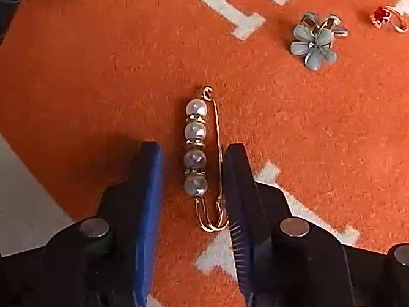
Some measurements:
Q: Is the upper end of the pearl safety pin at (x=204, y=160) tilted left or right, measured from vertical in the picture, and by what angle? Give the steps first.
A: Ends: upper (x=199, y=87); lower (x=208, y=232)
Result: left by 3°
